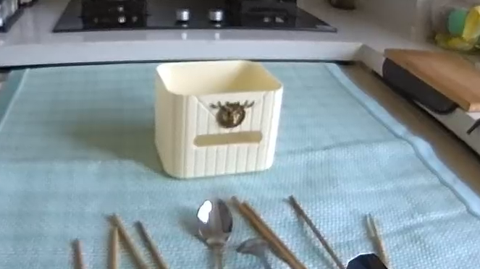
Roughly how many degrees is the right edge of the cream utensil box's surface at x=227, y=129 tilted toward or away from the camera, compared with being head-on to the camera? away from the camera by 19 degrees
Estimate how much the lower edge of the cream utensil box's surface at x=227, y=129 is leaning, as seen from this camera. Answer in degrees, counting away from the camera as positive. 29
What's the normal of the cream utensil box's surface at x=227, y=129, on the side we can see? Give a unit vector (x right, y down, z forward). (0.32, 0.47, -0.82)
